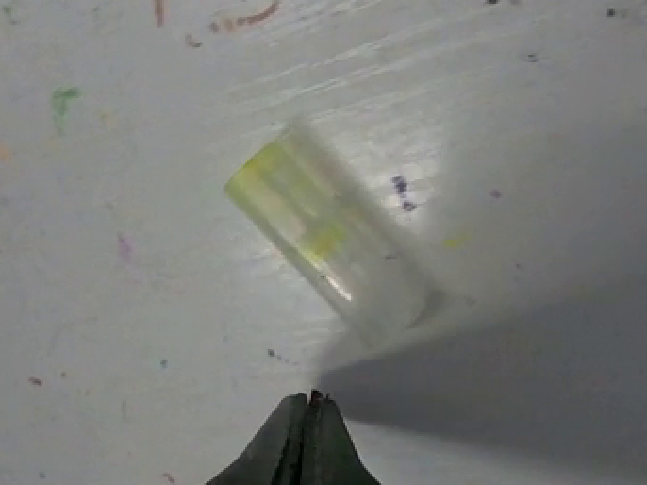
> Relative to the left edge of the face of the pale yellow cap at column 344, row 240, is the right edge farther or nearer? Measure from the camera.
nearer
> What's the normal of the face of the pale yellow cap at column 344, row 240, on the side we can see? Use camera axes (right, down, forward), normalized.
x=-0.39, y=0.41, z=-0.83
